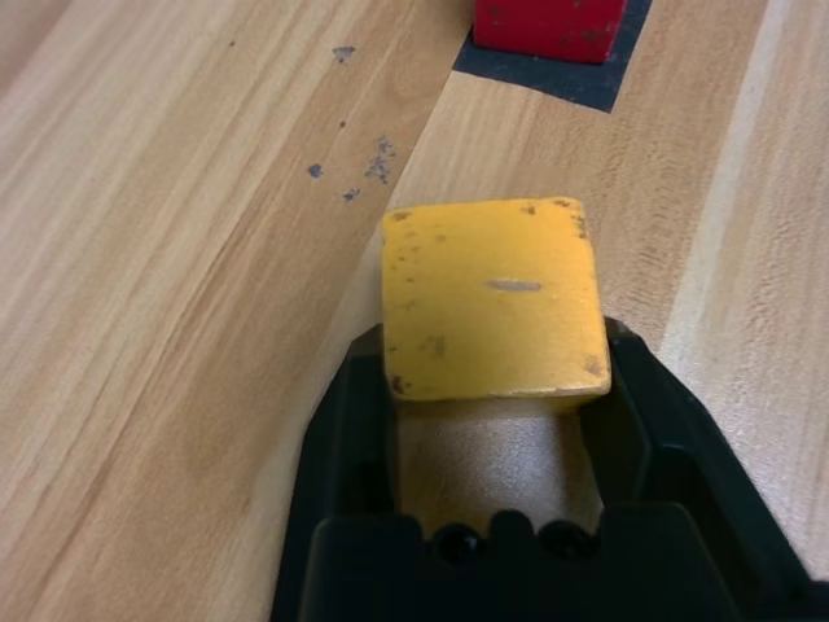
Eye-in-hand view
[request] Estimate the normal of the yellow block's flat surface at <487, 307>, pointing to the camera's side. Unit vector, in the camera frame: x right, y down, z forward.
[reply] (-0.10, -0.31, -0.94)
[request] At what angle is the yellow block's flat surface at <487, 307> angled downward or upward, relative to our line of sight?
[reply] Up by 19 degrees.
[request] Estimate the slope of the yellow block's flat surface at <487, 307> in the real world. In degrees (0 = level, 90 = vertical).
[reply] 4 degrees.
